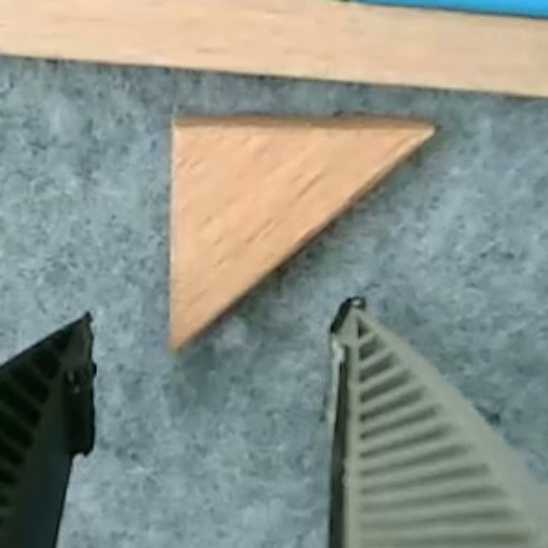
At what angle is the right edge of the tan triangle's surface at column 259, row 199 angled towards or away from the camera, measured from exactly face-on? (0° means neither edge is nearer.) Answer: Away by 3°
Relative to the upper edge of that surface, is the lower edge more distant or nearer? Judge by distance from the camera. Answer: More distant
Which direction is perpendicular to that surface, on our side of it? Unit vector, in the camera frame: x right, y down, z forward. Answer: [0.06, 0.41, -0.91]
